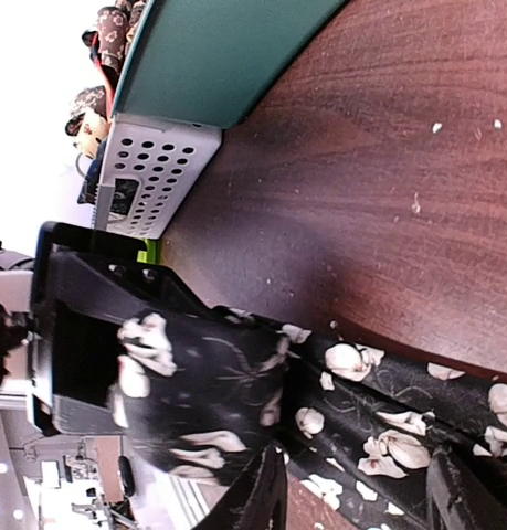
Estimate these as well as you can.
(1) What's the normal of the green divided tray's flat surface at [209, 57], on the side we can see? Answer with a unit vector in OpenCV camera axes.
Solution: (0.15, 0.96, -0.25)
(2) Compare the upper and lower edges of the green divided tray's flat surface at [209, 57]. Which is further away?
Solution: Lower
